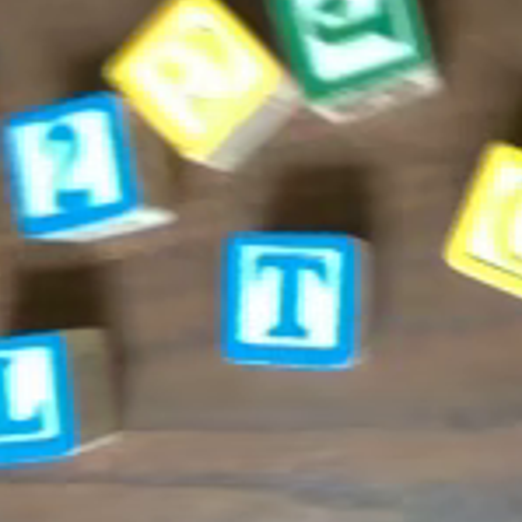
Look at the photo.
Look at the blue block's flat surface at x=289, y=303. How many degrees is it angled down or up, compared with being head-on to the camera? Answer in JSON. {"direction": "none", "degrees": 0}
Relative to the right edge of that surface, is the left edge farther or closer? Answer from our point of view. farther
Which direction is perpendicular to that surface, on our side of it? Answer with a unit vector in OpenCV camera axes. (-0.22, -0.04, -0.97)
